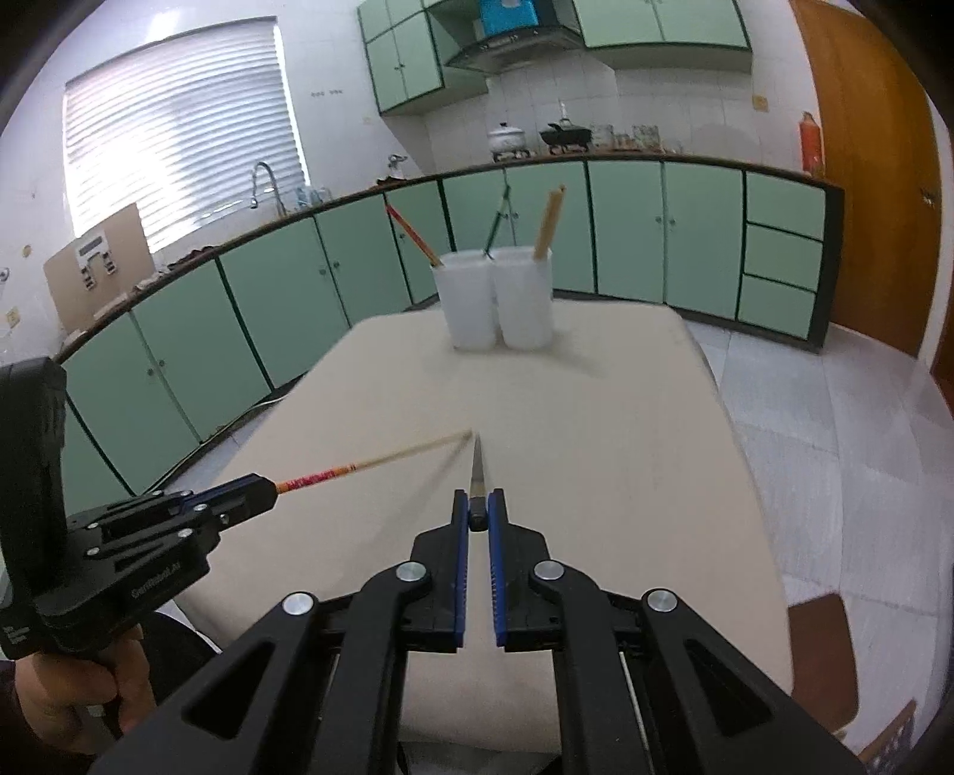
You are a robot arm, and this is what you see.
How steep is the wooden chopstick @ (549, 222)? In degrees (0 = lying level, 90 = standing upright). 60°
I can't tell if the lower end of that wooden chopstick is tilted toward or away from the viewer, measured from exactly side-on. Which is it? Away from the viewer
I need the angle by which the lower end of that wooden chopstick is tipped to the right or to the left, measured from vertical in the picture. To the left by 16°
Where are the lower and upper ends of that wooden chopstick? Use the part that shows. (537, 261) and (560, 184)
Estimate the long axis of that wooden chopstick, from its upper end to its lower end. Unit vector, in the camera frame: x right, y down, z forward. (-0.11, 0.51, 0.85)
